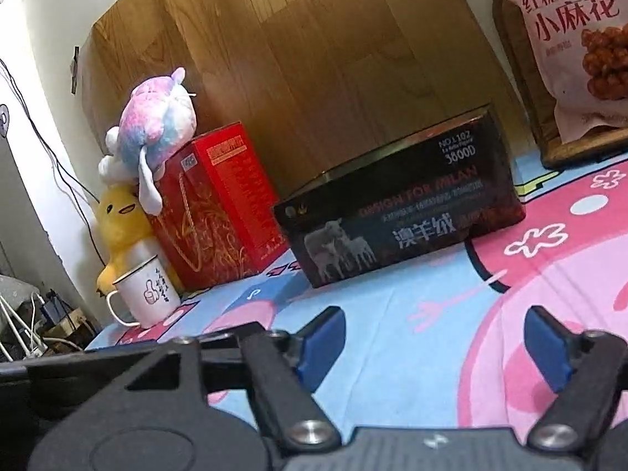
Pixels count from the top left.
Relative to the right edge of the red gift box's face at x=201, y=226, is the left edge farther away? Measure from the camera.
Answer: Yes
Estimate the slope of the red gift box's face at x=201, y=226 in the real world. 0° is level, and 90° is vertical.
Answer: 88°
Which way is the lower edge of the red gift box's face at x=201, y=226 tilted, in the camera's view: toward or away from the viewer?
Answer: Away from the viewer
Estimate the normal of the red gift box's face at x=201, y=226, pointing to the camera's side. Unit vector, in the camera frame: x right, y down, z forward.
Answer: (-0.50, 0.44, -0.74)
